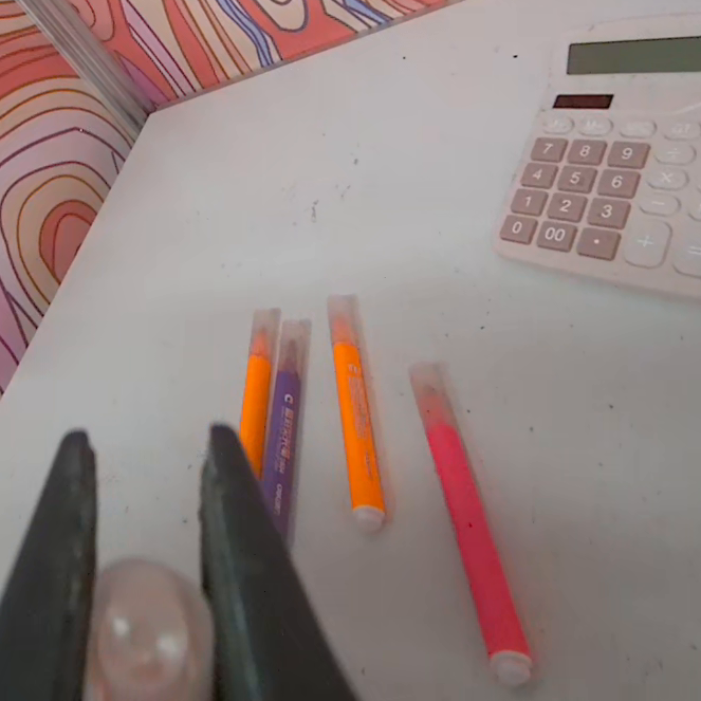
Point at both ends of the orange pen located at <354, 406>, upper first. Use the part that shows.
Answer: <339, 296> and <370, 531>
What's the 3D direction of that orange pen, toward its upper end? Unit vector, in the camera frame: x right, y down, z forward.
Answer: x=-0.08, y=-0.75, z=0.66
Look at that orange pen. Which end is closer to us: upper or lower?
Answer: the lower end
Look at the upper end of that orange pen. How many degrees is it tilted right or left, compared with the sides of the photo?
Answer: left by 8 deg
